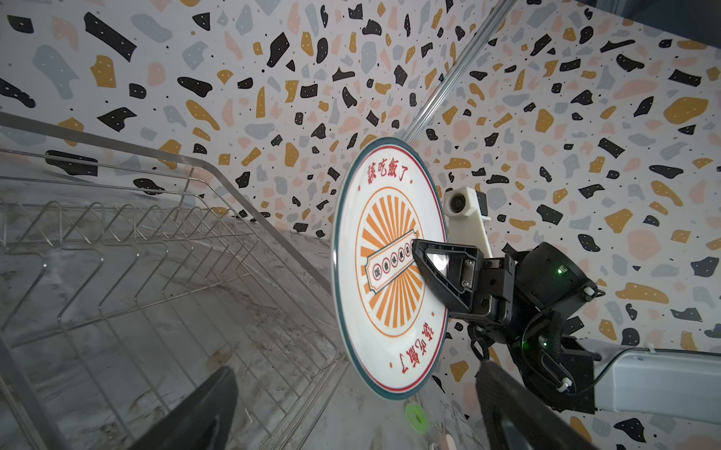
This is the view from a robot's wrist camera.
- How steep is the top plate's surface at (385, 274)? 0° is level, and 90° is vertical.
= 45 deg.
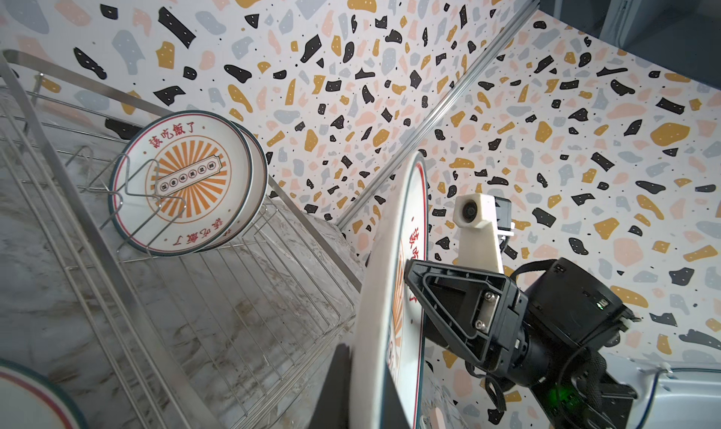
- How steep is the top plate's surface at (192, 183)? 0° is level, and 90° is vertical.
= 68 deg.
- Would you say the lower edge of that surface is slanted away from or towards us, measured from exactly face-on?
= Towards.
